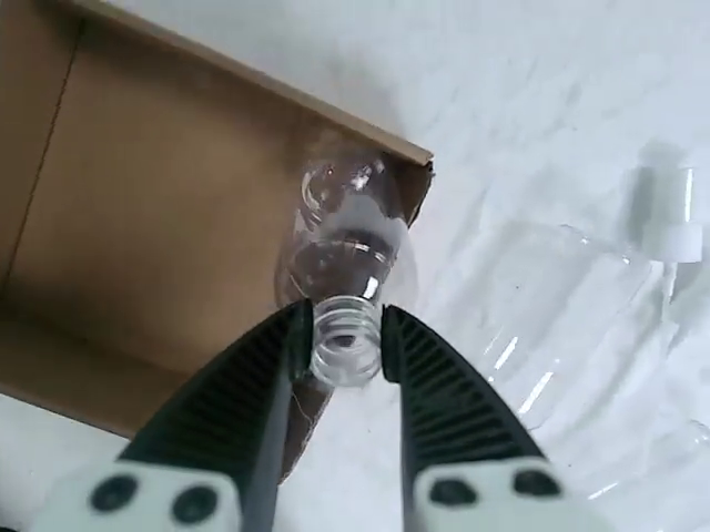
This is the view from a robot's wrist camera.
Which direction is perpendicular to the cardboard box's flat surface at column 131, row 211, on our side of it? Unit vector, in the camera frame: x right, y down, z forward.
(-0.03, 0.24, -0.97)
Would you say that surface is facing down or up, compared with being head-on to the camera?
down
